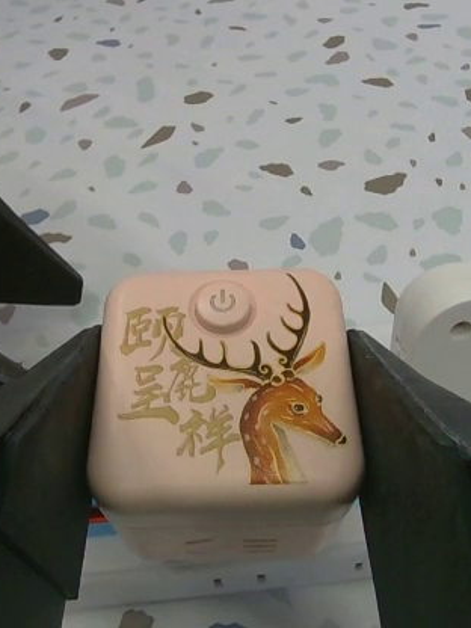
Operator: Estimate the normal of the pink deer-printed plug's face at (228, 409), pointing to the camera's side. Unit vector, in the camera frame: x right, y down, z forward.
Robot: [0.00, -0.44, -0.90]
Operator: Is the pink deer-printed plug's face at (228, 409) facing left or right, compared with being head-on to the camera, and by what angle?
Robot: 0 degrees
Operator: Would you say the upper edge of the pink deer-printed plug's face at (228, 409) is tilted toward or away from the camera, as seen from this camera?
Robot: away
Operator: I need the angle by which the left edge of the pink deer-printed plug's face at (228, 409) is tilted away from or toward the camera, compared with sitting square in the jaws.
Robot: 0 degrees
